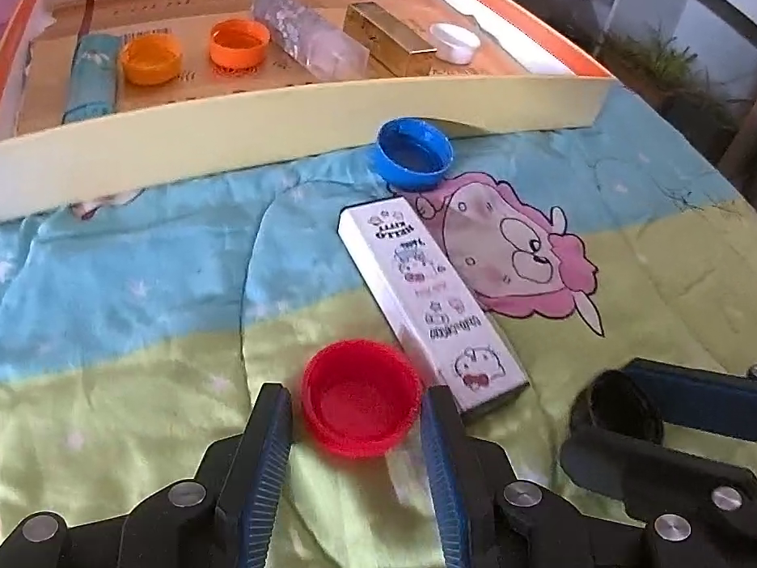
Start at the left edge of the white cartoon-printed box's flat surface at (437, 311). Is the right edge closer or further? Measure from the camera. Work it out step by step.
Normal (right, down, forward): [0.18, -0.61, -0.77]
Result: Further.
